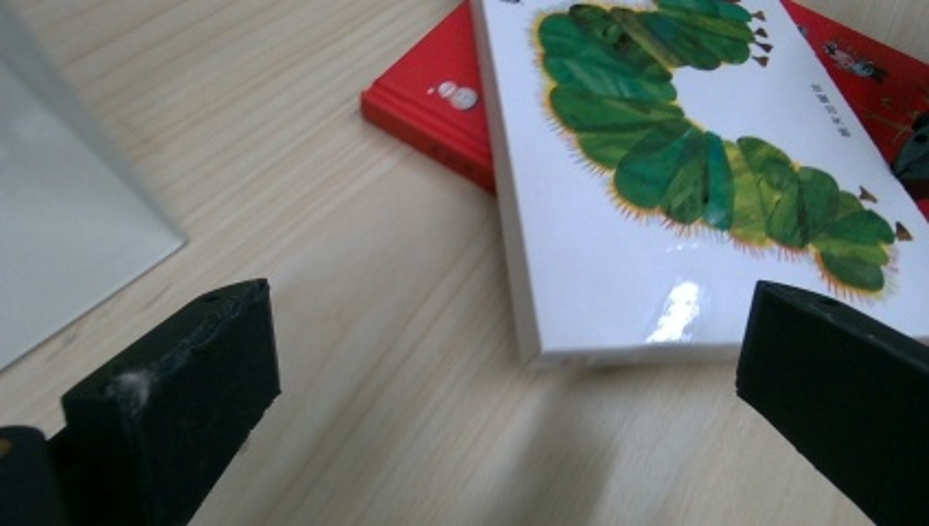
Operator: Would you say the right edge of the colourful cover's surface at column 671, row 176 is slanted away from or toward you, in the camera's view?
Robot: away from me
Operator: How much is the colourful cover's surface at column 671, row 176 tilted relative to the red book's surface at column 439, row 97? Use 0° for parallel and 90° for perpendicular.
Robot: 3°
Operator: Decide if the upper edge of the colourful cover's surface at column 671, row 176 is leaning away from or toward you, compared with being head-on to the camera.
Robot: away from me
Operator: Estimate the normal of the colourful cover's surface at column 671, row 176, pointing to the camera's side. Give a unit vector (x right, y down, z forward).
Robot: [0.14, -0.49, -0.86]
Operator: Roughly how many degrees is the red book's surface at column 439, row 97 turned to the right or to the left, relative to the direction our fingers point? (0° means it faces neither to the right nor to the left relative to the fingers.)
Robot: 11° to the right
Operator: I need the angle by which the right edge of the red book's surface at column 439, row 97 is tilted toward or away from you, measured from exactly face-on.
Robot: 8° away from me
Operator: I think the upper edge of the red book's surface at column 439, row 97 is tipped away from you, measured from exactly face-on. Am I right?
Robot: yes
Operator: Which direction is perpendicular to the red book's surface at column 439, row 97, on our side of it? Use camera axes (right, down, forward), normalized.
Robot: [0.14, -0.44, -0.89]
